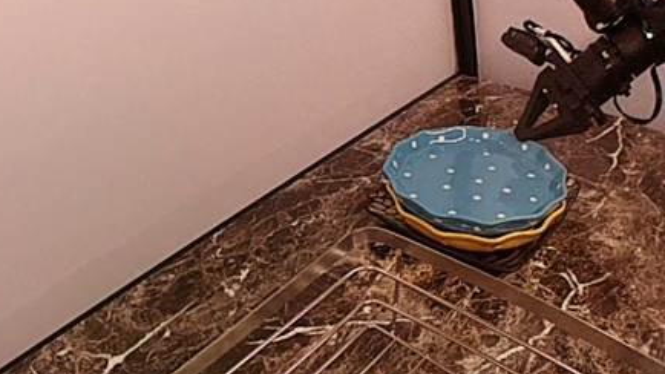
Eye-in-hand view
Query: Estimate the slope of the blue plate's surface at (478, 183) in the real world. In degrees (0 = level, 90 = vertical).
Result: 2°.
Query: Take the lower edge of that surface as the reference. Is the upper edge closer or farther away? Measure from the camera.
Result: Farther away.
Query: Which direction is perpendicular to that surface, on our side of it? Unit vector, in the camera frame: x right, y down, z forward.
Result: x=-0.10, y=-0.85, z=-0.52
